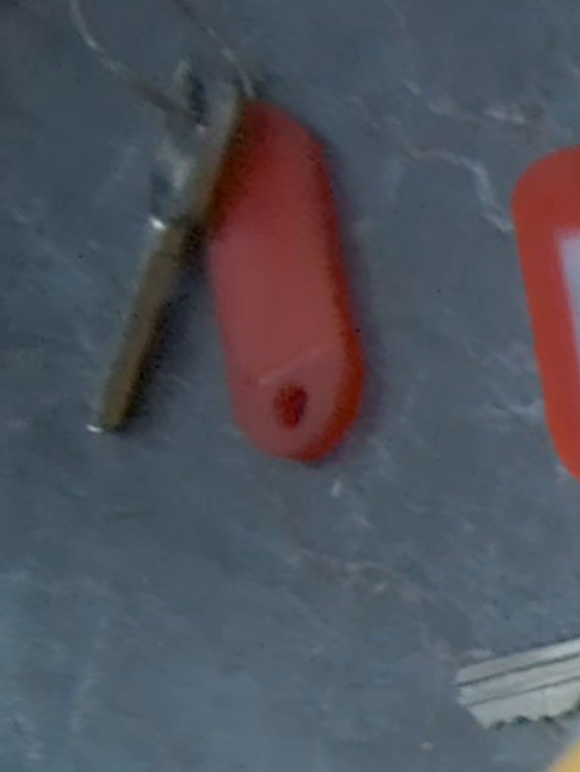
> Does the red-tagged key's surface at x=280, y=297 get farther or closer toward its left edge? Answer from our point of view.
farther
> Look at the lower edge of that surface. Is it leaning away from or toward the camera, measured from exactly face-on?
toward
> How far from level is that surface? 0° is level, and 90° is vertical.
1°
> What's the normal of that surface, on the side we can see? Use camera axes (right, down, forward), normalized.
[-0.83, -0.30, -0.47]
